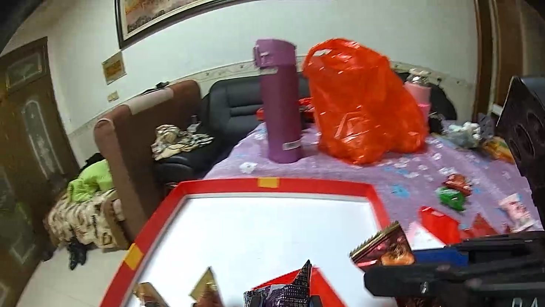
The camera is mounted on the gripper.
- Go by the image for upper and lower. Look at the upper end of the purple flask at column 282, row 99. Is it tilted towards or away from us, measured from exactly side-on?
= towards us
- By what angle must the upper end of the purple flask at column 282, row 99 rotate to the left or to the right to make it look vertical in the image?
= turn it 6 deg to the right
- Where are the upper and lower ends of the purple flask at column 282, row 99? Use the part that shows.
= column 275, row 37 and column 288, row 163
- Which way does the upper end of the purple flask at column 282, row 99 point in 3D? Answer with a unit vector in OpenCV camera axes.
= [-0.12, -0.92, -0.37]
